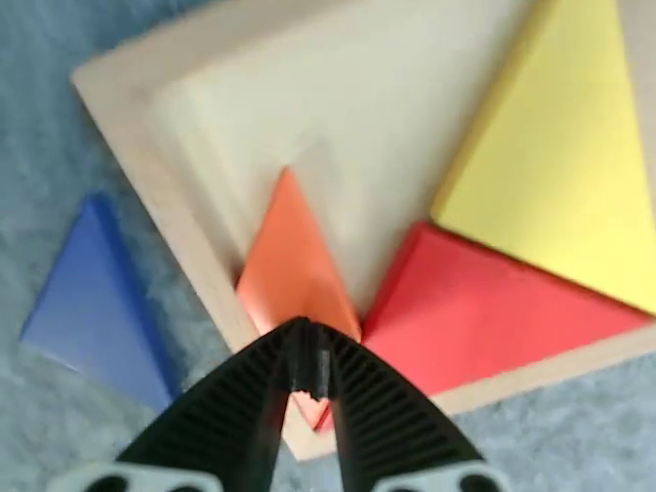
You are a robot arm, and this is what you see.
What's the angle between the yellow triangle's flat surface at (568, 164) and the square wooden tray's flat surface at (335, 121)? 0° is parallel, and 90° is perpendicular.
1°.
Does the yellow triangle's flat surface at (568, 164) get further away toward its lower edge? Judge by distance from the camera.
Yes.
